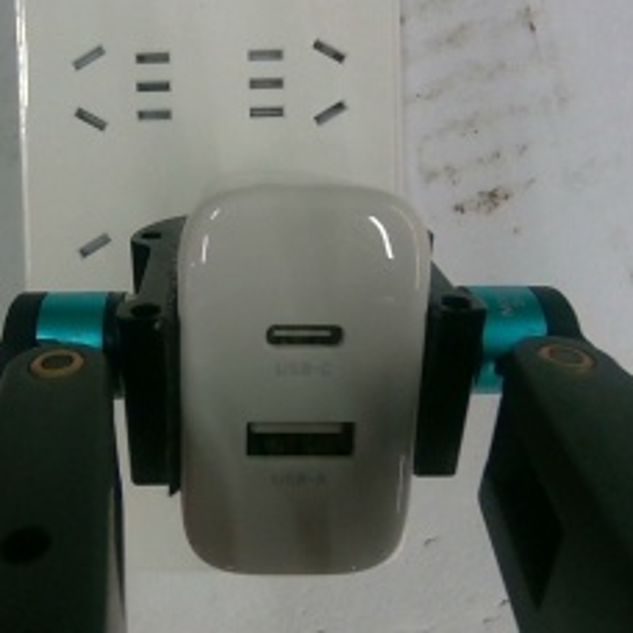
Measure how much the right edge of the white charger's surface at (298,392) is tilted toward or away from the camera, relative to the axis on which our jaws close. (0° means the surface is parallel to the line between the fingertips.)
3 degrees toward the camera
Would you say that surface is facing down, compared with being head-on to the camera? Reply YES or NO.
YES
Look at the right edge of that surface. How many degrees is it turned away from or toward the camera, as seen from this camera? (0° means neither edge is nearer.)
4 degrees away from the camera
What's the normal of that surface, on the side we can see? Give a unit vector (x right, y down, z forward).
(0.10, 0.22, -0.97)
